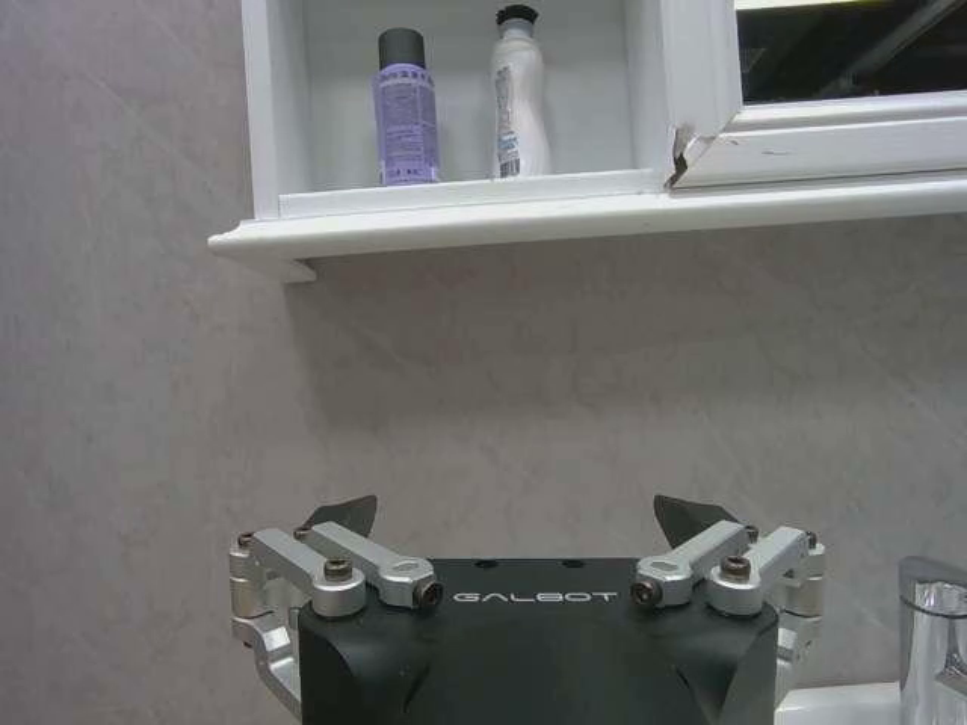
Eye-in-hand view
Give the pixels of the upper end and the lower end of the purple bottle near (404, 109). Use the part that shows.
(398, 27) and (410, 184)

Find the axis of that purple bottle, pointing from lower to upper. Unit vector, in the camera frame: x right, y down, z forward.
x=-0.08, y=-0.99, z=0.06

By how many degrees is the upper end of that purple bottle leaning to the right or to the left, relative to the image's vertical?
Left by 4 degrees

